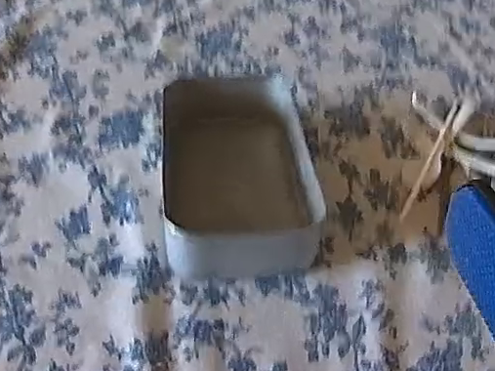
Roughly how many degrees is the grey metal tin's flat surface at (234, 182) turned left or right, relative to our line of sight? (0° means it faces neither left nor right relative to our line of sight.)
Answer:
3° right.
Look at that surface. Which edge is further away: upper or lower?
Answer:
Upper.
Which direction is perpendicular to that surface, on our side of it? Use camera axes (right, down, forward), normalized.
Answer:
x=0.05, y=-0.72, z=-0.69
